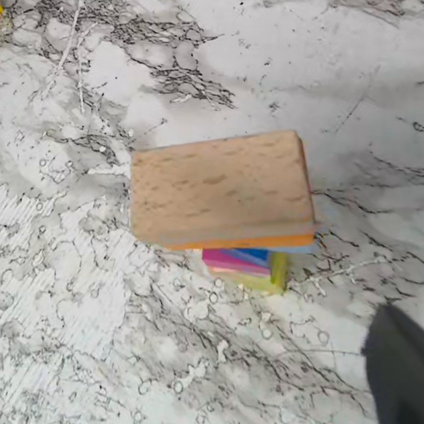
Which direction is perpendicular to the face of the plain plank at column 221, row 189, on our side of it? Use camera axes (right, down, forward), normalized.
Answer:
x=-0.17, y=-0.25, z=-0.95
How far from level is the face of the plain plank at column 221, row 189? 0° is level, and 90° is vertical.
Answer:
1°.
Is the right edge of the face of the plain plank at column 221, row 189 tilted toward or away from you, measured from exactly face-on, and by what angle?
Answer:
Toward by 9°.
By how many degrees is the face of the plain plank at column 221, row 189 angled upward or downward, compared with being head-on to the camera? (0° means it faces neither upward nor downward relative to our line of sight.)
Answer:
Up by 17°.
